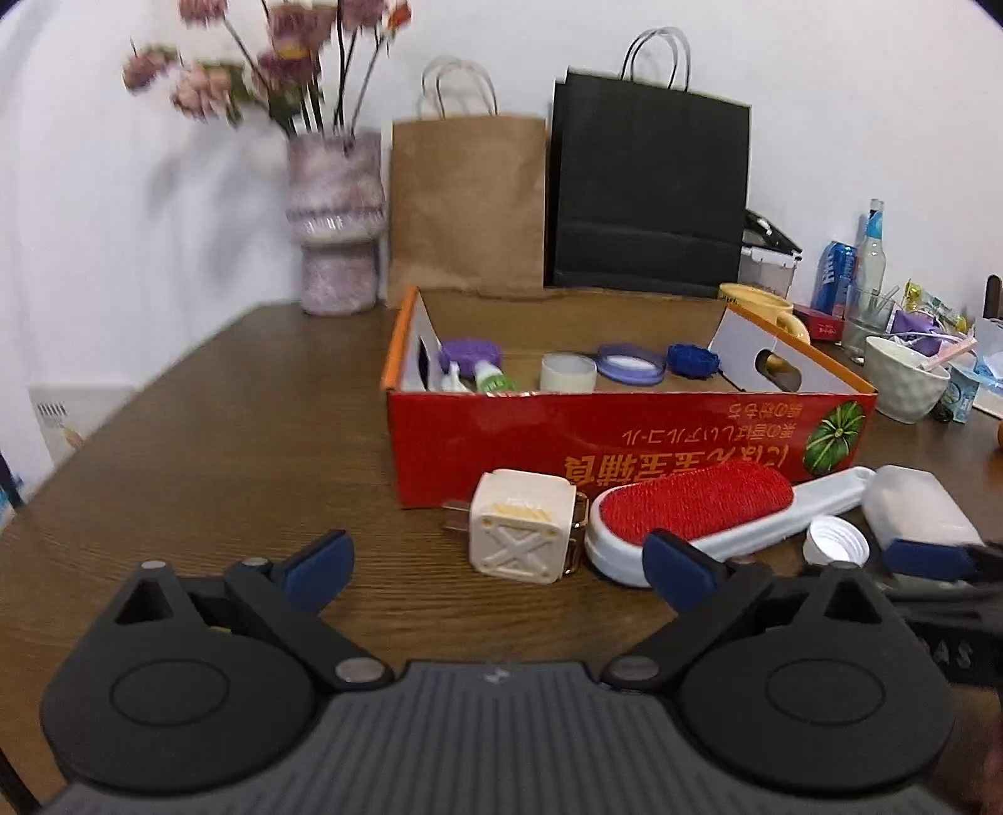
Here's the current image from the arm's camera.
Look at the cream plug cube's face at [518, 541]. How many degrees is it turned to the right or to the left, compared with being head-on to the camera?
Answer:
11 degrees to the left.
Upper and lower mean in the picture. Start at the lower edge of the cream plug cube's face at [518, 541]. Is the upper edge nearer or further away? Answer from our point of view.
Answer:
Nearer.
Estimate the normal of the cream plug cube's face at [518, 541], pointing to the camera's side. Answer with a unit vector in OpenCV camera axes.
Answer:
[-0.18, 0.44, -0.88]
